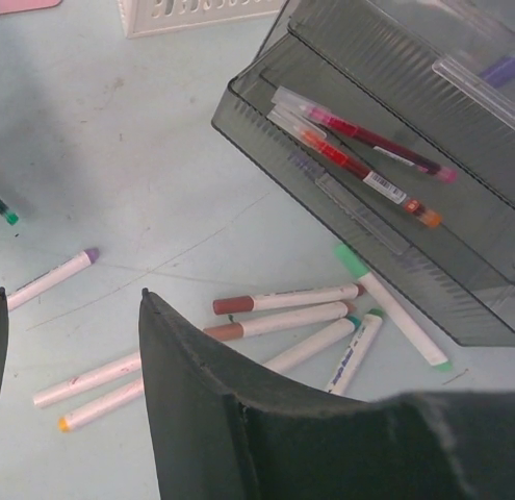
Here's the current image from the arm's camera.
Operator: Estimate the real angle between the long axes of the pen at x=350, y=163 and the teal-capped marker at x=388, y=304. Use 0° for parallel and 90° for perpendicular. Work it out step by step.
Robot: Ends: right x=438, y=224; left x=272, y=110
Axis, left to right (right, down, forward): x=0.77, y=0.63, z=0.08
Other ends: upper x=337, y=245; lower x=447, y=370
Other axis, lower to upper: x=-0.61, y=-0.79, z=0.03
Result: 14°.
